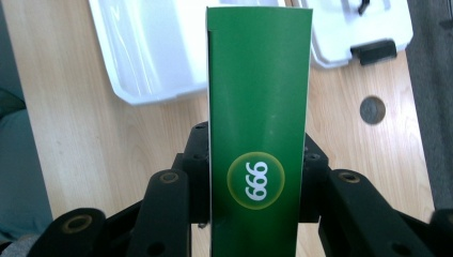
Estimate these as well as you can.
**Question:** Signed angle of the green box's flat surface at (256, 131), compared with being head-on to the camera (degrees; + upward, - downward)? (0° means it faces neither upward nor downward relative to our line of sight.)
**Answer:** -12

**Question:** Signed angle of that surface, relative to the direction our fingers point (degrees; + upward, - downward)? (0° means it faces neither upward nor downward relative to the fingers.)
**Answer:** 6

